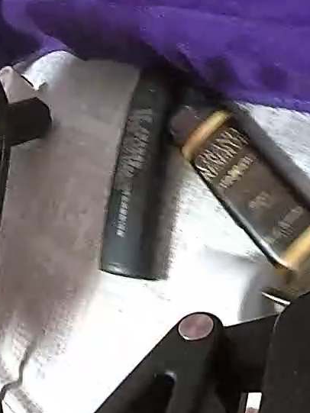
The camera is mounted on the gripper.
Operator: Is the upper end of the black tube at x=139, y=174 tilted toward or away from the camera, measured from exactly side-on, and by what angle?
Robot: away from the camera by 17 degrees
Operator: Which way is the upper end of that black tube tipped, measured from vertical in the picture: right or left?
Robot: right
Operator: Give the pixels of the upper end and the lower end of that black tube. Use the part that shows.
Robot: x=161, y=73 and x=127, y=277
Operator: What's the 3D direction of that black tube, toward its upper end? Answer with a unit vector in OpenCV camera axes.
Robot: [0.17, -0.96, 0.24]
